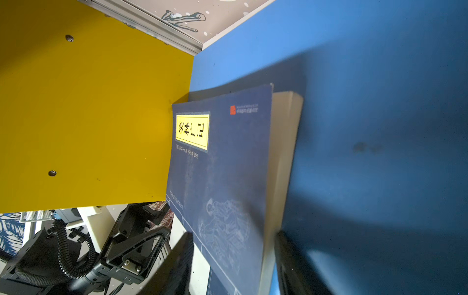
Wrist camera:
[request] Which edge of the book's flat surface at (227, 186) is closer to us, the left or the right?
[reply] right
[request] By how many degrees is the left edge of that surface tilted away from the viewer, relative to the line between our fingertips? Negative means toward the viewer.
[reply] 54
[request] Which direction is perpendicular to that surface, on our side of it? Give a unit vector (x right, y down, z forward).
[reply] [-0.80, -0.03, -0.60]
